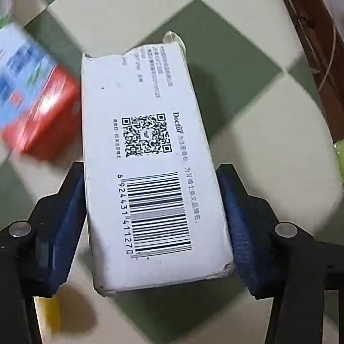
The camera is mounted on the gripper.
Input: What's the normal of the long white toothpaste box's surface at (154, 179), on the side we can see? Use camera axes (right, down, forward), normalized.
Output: (0.01, -0.25, -0.97)
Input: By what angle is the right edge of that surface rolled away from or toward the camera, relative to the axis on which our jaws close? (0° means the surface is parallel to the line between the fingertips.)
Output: 3 degrees toward.
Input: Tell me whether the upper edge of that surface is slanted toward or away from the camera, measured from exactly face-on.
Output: Away.
